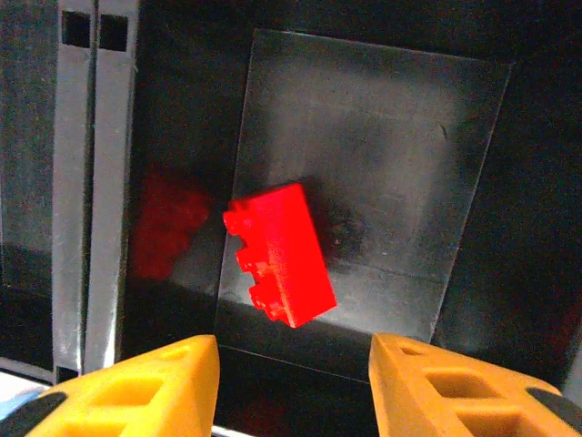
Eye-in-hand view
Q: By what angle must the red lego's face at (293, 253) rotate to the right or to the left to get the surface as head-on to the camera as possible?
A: Turn it 27 degrees left.
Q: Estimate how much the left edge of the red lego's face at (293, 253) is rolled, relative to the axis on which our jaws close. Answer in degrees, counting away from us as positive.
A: -27
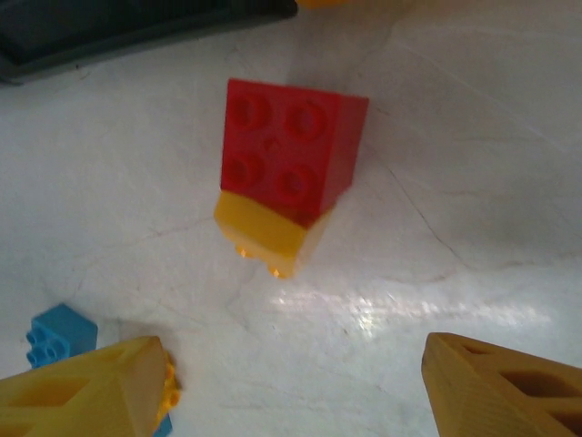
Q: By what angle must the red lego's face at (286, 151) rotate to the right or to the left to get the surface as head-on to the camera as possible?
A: Turn it 22 degrees right.
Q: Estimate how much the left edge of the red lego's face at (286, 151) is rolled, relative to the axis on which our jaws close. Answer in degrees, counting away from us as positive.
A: 22
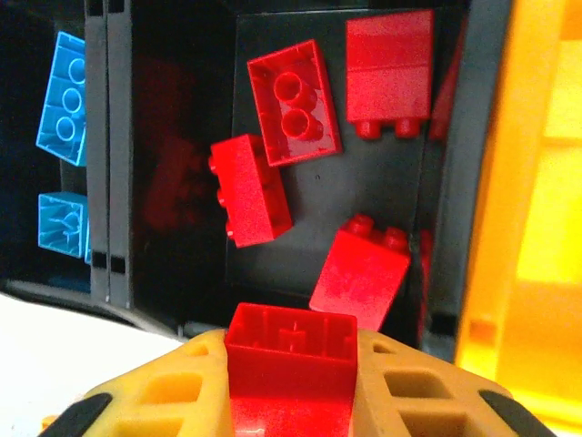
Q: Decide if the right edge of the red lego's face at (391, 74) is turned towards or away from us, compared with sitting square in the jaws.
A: Towards.
